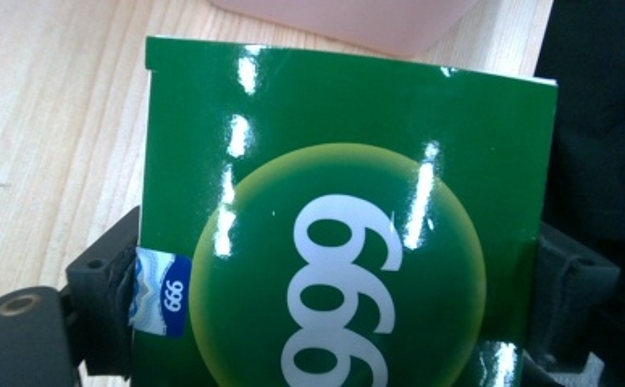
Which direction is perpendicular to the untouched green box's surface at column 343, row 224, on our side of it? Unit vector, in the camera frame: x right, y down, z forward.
x=0.07, y=0.06, z=-1.00
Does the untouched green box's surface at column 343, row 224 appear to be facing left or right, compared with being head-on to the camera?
Right
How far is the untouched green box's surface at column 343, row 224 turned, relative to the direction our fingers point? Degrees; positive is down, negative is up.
-14
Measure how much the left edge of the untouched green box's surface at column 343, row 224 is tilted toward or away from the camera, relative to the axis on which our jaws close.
Away from the camera by 1°
